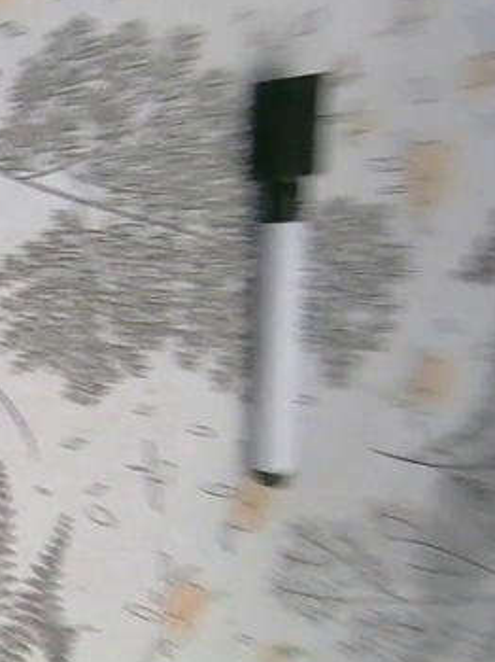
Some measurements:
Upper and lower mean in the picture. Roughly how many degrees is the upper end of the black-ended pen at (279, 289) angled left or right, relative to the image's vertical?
right by 1°

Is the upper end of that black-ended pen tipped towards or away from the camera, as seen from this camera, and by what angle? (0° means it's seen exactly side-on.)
towards by 12°

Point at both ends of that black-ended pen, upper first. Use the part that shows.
(284, 77) and (274, 485)

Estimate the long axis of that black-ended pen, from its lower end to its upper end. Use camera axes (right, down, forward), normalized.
(-0.02, -0.97, -0.24)

